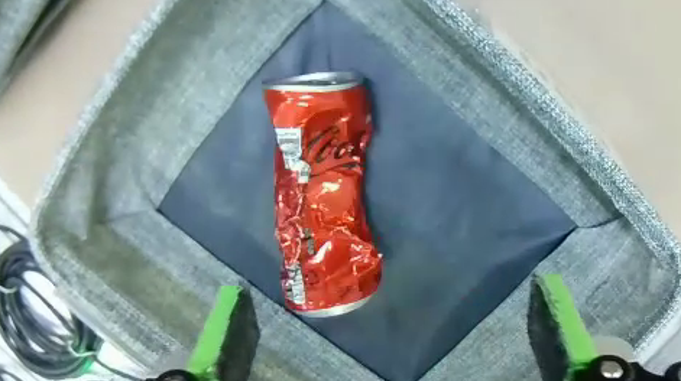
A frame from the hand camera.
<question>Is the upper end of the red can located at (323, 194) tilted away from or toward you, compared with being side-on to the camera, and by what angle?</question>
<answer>21° toward</answer>
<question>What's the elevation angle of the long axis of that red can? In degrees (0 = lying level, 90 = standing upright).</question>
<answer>3°</answer>
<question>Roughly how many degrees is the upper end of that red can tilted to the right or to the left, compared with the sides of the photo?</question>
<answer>4° left</answer>
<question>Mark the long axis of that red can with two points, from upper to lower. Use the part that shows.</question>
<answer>(314, 73) and (333, 315)</answer>
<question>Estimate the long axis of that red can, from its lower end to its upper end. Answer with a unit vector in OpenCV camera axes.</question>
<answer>[-0.06, -0.94, -0.33]</answer>
